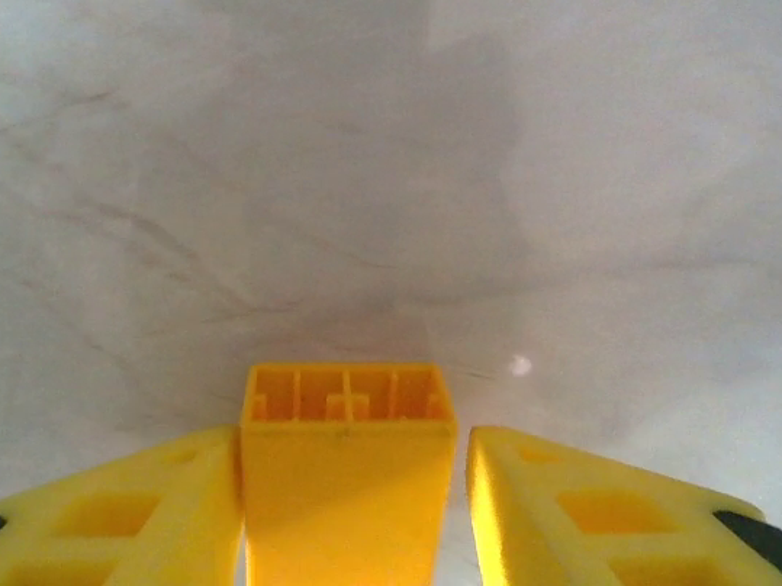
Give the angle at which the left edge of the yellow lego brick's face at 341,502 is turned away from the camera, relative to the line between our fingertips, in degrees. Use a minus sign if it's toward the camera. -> -5
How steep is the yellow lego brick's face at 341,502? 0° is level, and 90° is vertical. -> 2°
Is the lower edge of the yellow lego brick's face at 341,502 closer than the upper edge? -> No
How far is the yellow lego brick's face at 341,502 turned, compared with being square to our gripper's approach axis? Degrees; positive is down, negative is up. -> -3
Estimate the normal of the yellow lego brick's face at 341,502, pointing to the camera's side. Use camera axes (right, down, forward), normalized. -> x=0.15, y=0.48, z=-0.87
